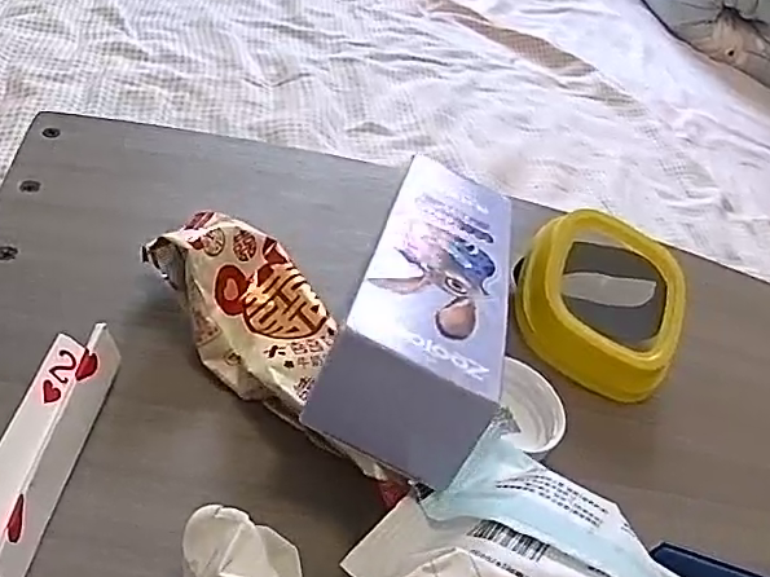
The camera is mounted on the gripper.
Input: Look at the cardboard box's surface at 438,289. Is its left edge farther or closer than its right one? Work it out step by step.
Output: Normal (right, down, forward): x=0.41, y=-0.77, z=-0.49
Result: closer
